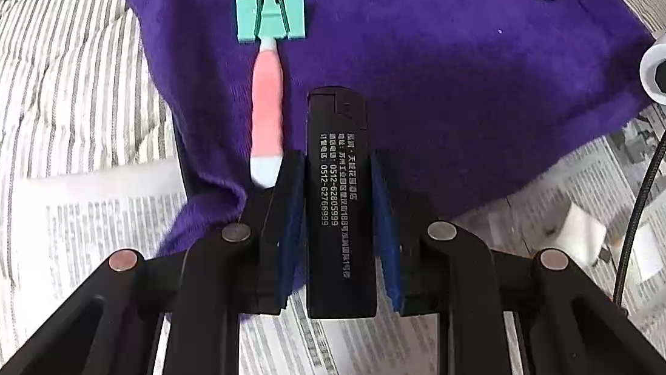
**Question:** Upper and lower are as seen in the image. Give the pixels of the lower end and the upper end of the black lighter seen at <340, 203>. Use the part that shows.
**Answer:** <346, 319> and <335, 86>

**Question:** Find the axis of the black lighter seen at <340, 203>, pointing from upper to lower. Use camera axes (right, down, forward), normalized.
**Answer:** x=0.03, y=0.95, z=-0.32

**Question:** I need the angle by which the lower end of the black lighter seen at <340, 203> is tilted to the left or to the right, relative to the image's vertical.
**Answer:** To the right by 3 deg

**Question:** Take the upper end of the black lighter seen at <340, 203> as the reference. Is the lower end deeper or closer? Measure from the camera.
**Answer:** Closer

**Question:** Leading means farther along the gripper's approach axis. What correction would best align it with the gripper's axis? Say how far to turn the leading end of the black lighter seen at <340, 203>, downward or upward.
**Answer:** Turn it downward by 37 deg

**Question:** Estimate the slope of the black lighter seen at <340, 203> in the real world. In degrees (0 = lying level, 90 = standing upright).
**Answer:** 2 deg

